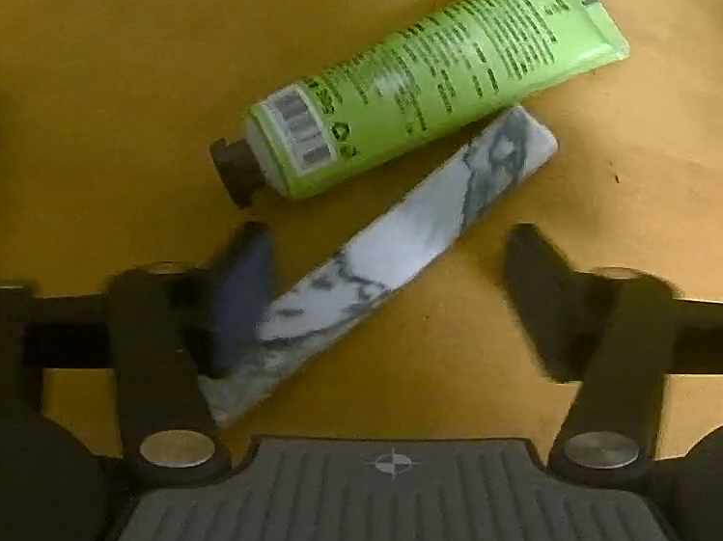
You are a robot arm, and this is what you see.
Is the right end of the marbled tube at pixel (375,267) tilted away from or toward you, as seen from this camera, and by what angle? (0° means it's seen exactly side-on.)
Away from me by 7°.

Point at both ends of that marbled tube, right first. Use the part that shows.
(535,115) and (209,412)

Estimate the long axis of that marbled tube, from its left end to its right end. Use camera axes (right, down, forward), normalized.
[0.73, -0.68, 0.09]

